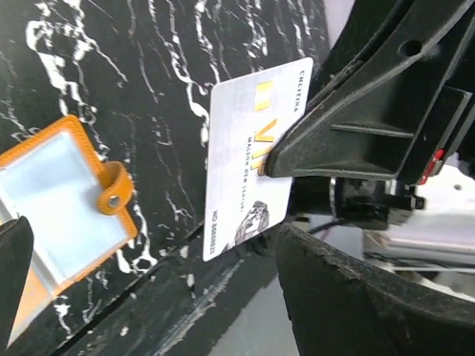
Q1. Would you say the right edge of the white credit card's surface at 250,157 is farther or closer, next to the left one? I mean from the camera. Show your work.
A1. Normal (right, down, forward): x=0.68, y=0.44, z=-0.59
Result: farther

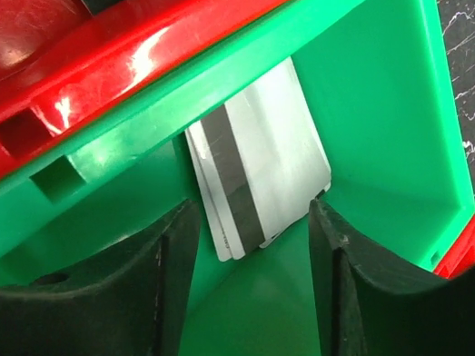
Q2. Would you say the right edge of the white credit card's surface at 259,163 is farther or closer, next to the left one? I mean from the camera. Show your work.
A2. Normal (right, down, forward): x=0.54, y=0.20, z=-0.82
Result: farther

